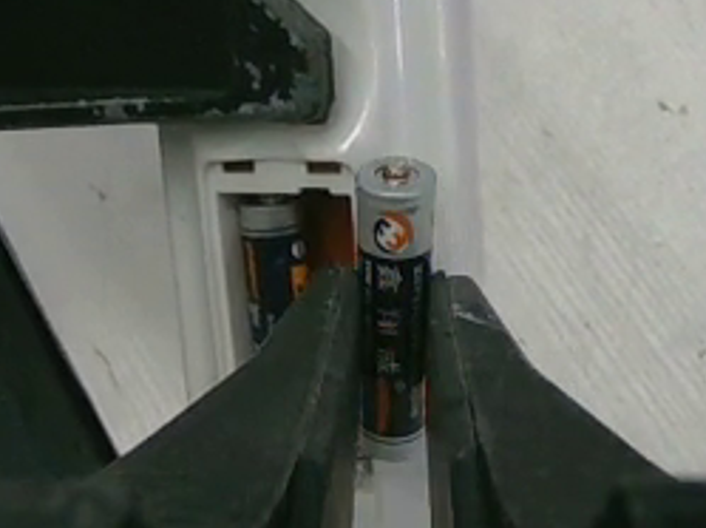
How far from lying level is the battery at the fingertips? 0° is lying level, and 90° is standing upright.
42 degrees.

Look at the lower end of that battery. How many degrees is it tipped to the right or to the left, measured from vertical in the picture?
1 degree left.

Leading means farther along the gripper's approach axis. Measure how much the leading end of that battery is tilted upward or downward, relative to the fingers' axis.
63 degrees up.

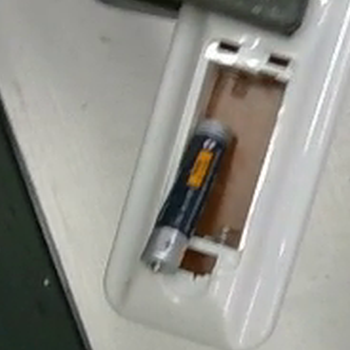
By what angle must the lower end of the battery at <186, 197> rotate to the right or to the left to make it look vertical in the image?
Turn it 22 degrees right.

